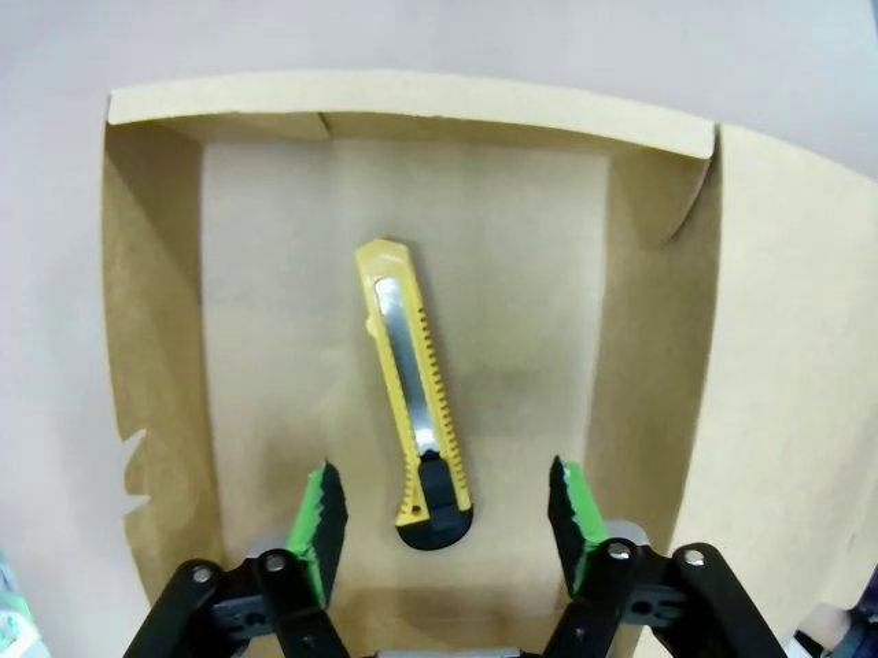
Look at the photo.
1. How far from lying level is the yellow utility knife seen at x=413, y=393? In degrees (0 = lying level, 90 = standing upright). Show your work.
Ends: lower x=448, y=546; upper x=380, y=239
Axis, upper to lower (right, down, forward): x=0.19, y=0.96, z=0.20
Up: x=0.08, y=0.14, z=-0.99
Result: 3 degrees
